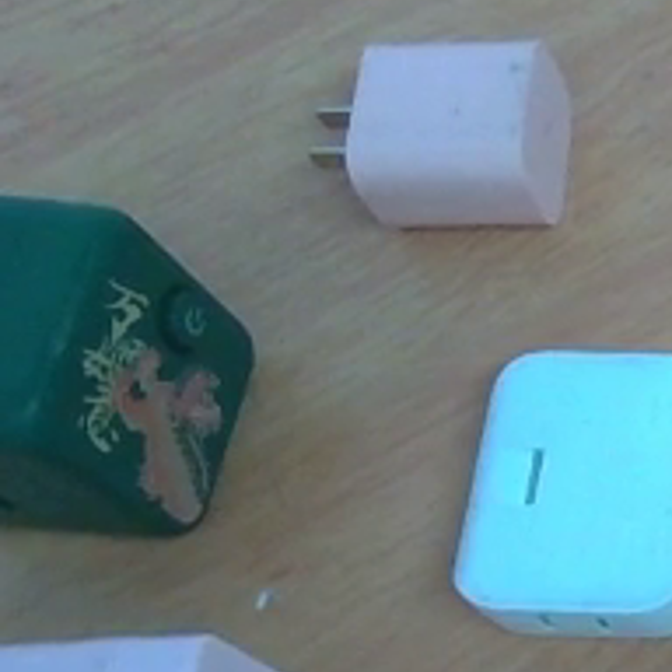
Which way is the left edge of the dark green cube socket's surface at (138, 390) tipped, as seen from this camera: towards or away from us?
towards
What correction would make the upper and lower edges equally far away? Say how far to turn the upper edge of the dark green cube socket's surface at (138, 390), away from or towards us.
turn it away from us by 3 deg
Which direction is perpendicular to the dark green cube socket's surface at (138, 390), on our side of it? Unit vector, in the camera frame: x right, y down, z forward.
(0.86, 0.03, -0.51)
